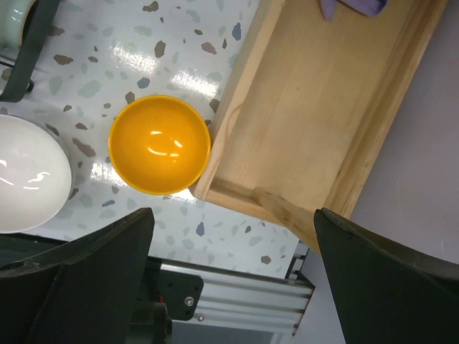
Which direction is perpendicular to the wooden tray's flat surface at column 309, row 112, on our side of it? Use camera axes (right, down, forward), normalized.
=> [0.27, 0.20, -0.94]
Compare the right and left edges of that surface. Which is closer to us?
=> the left edge
